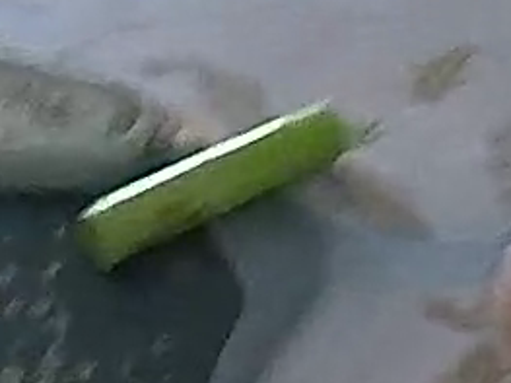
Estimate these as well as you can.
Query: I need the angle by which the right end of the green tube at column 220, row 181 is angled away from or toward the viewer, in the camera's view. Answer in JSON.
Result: {"direction": "away", "degrees": 28}
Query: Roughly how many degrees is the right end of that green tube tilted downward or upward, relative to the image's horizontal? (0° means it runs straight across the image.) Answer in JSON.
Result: {"direction": "up", "degrees": 24}
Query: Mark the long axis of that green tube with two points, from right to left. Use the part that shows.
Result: column 361, row 118 and column 80, row 245
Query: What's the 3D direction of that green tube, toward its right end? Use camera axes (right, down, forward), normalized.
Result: [0.79, -0.36, 0.49]
